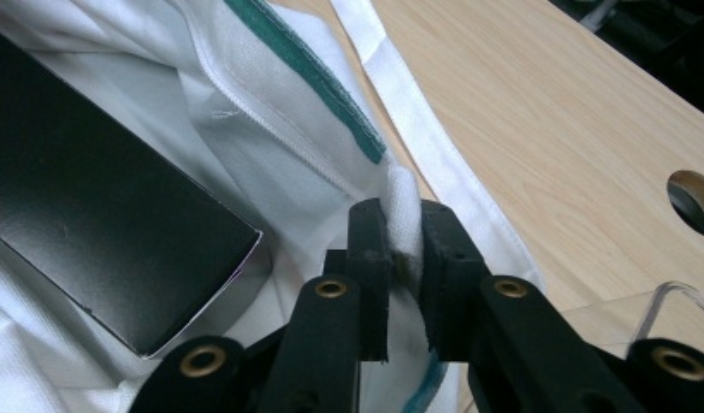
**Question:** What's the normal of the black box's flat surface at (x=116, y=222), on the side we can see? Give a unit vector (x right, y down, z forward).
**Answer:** (0.14, -0.38, -0.91)

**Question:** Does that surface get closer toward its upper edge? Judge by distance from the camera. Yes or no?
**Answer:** No

